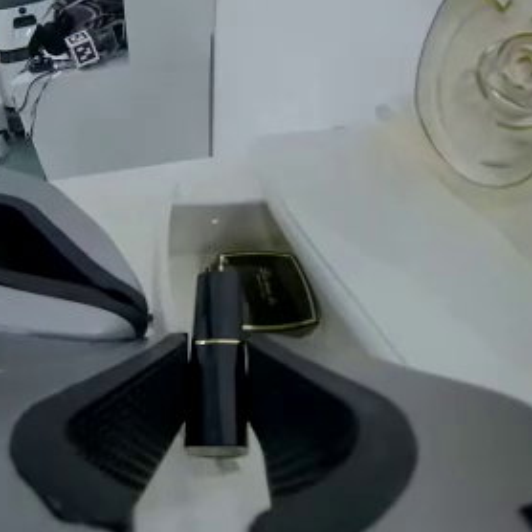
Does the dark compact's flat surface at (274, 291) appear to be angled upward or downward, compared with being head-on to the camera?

up

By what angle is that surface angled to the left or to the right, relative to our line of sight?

right by 14°

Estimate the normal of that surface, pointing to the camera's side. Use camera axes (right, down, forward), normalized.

[0.18, -0.61, -0.77]

